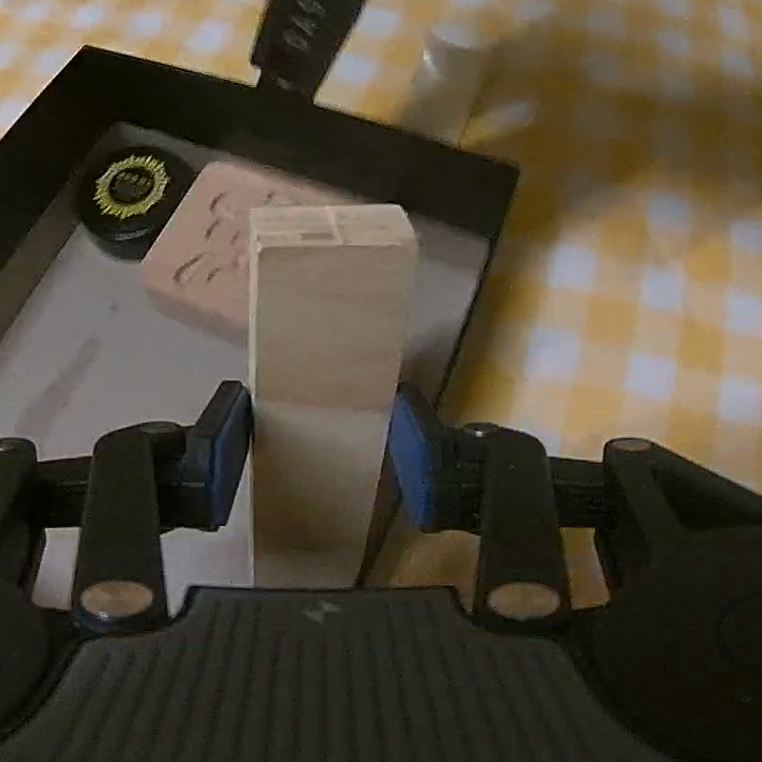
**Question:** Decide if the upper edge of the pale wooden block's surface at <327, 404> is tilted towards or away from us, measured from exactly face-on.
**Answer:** Towards

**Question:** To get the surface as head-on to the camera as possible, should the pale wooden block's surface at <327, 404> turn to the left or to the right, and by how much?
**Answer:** Turn it 3° left

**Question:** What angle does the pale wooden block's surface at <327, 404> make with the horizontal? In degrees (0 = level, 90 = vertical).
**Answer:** 55°

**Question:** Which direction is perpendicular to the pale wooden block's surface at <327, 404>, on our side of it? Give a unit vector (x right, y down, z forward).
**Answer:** (0.11, 0.58, -0.81)

